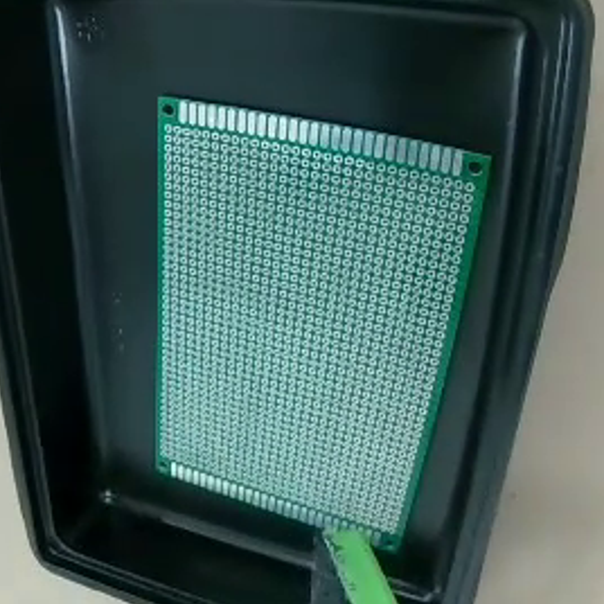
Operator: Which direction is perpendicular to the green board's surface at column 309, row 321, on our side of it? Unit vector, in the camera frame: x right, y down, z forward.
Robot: [-0.32, 0.43, -0.84]
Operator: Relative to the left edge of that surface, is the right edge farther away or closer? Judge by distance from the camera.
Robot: Closer.
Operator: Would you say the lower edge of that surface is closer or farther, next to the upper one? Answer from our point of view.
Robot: Farther.
